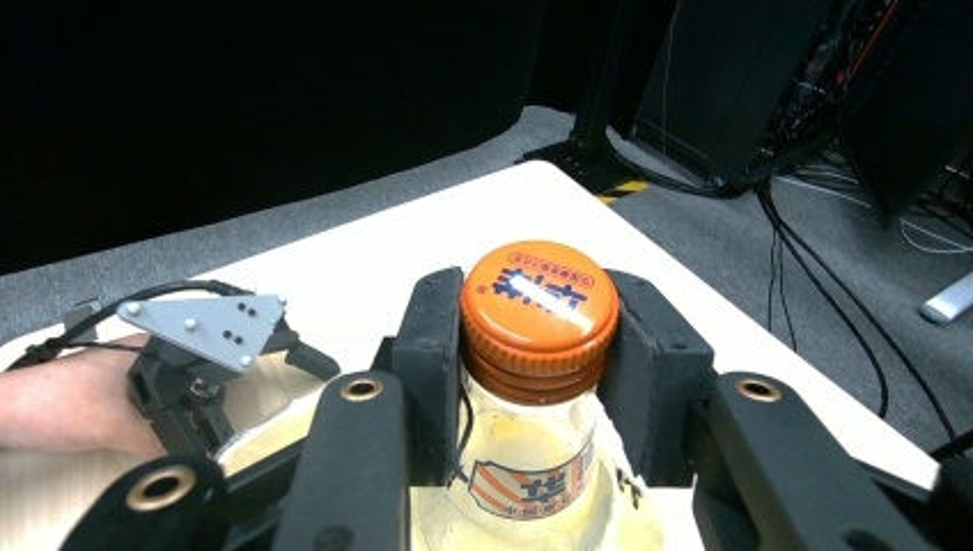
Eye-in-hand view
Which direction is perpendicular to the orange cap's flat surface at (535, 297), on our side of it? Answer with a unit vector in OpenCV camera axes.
[0.00, -0.76, -0.65]
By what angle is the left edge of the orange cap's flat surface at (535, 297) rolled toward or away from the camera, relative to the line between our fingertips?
0 degrees.
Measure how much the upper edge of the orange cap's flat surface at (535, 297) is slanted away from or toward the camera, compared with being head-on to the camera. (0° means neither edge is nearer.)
Away by 47 degrees.
